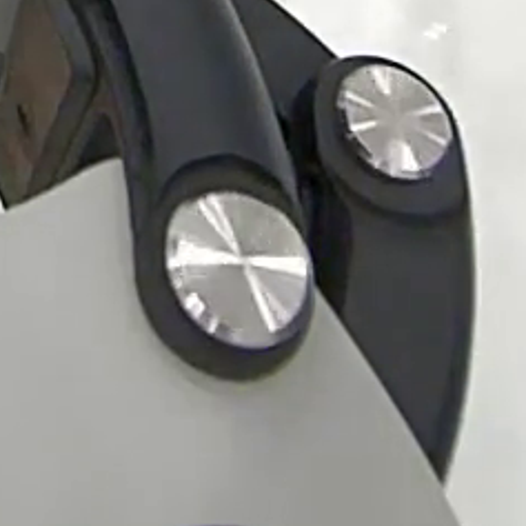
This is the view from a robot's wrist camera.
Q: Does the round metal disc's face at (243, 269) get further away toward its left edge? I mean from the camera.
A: No.
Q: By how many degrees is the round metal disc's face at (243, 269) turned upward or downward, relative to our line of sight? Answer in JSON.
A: {"direction": "up", "degrees": 32}
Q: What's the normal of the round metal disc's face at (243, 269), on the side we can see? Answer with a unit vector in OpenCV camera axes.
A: x=0.29, y=-0.51, z=-0.81
